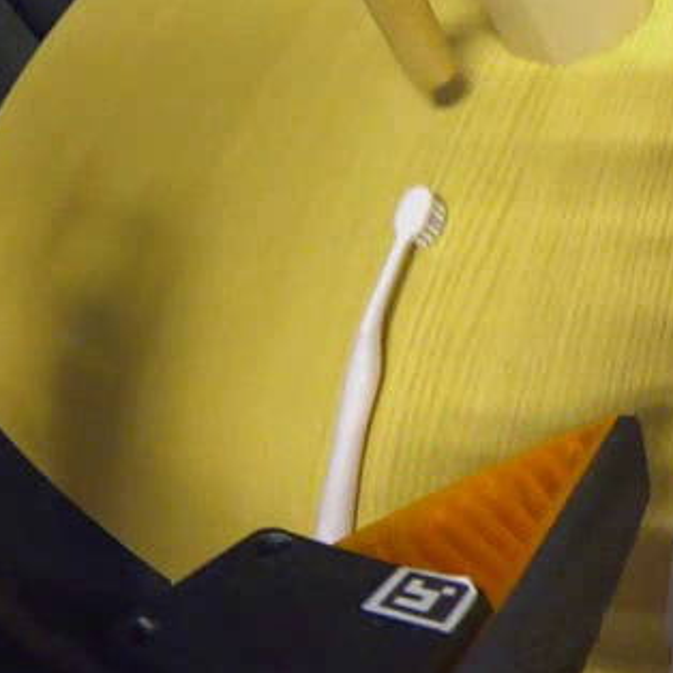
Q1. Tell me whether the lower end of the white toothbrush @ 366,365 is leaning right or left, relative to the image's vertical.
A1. left

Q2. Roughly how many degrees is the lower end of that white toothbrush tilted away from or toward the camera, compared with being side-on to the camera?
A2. 3° toward the camera

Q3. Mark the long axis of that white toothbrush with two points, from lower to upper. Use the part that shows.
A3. 334,544 and 423,186

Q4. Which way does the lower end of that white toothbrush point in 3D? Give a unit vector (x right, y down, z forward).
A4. x=-0.30, y=0.95, z=-0.08

